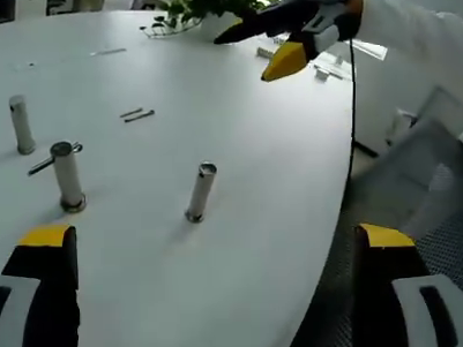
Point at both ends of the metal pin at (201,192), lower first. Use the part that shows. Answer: (192,222) and (210,162)
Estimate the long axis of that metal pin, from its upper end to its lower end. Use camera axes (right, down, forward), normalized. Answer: [-0.26, 0.72, 0.64]
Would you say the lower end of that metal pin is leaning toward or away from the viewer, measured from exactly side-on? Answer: away
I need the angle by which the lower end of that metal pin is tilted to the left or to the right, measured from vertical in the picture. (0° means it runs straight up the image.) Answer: 16° left
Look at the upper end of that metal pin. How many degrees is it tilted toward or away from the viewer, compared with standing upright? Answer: 0°
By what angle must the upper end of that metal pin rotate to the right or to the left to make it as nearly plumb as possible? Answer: turn it 1° right
